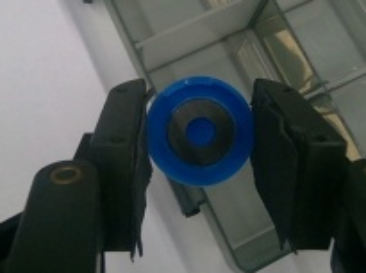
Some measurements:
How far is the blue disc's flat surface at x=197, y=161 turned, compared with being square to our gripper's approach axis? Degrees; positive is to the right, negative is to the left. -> -1
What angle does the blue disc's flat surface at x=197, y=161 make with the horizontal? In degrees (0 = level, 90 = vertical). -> 17°
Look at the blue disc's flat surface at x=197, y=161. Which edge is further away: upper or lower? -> the lower edge
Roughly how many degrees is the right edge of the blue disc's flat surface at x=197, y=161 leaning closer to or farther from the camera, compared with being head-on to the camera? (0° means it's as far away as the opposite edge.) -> 4° farther from the camera
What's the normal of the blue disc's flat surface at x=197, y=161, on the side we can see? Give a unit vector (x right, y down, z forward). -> (0.03, 0.20, -0.98)
